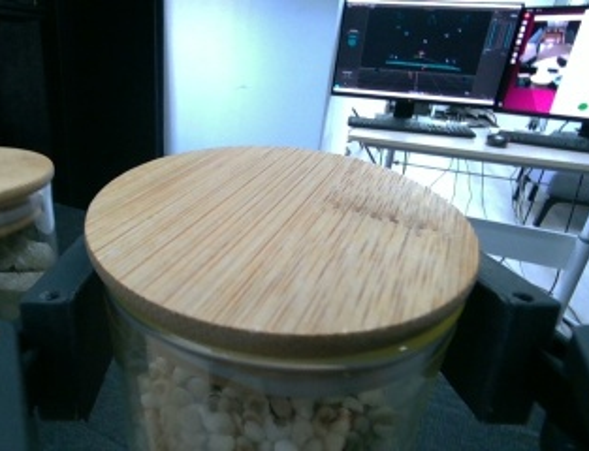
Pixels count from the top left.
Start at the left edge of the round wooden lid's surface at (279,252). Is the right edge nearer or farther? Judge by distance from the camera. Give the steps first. Normal (right, down, forward): [0.11, -0.86, -0.50]
Result: Farther
